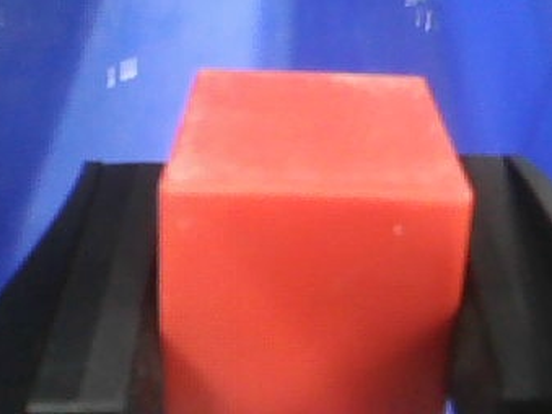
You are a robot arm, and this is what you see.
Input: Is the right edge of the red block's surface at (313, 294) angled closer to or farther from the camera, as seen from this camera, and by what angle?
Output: 5 degrees farther from the camera.
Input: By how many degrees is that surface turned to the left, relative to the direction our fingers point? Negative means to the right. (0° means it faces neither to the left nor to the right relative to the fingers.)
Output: -3
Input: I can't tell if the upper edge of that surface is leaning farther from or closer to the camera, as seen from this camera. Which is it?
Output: Closer to the camera.
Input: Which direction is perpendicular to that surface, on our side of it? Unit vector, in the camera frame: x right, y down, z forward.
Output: [0.03, 0.48, -0.88]
